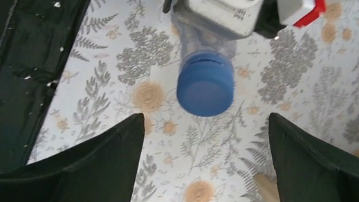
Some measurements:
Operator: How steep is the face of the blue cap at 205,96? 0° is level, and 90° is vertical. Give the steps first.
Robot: Normal (right, down, forward): (-0.01, 0.64, -0.77)
Up: (0.22, 0.20, -0.95)
Result: 31°
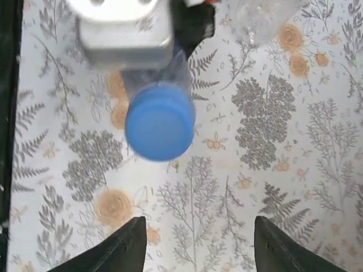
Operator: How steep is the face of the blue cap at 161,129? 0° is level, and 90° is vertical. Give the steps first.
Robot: Normal (right, down, forward): (0.01, 0.38, -0.93)
Up: (0.19, -0.21, -0.96)
Result: 36°
